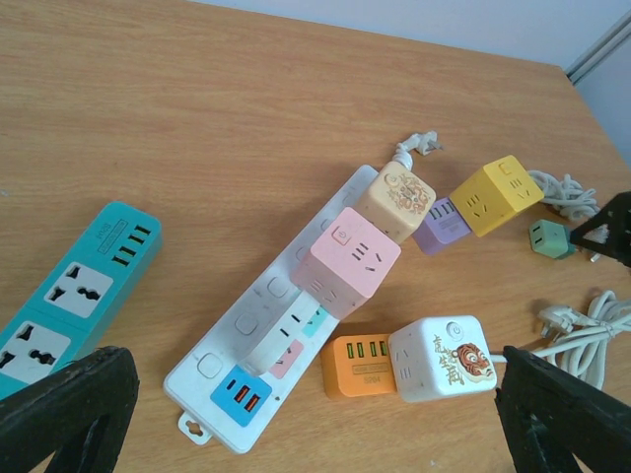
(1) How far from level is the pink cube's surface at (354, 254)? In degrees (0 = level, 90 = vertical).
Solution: 0 degrees
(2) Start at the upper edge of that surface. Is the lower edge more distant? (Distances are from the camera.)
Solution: no
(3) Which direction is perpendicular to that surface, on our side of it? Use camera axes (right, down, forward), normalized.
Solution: [0.32, -0.45, -0.83]
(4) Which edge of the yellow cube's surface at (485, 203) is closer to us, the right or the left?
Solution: the right edge
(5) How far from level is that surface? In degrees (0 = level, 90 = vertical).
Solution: 89 degrees
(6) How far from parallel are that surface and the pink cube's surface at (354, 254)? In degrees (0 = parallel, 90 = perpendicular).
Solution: 89 degrees
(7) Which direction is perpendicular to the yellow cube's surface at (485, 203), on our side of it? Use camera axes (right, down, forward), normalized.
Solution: [-0.79, 0.36, -0.51]
